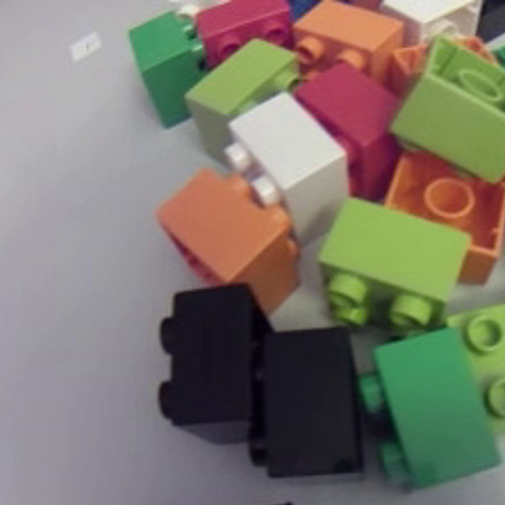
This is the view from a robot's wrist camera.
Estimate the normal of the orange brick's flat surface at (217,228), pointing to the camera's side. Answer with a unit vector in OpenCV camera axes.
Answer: [-0.23, -0.48, -0.84]
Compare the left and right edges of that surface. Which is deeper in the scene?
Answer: the left edge
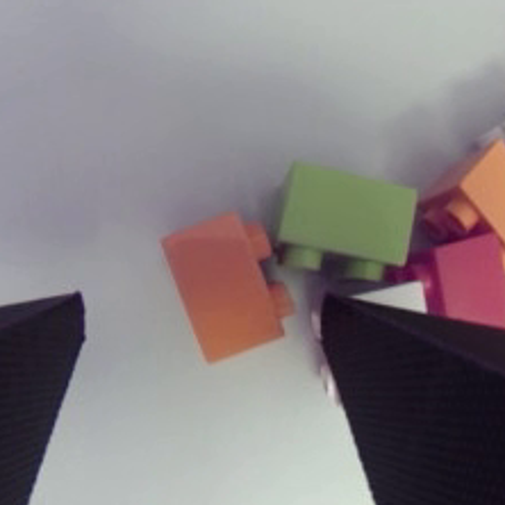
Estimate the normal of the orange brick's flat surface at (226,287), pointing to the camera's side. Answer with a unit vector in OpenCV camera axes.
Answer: [0.02, -0.08, -1.00]
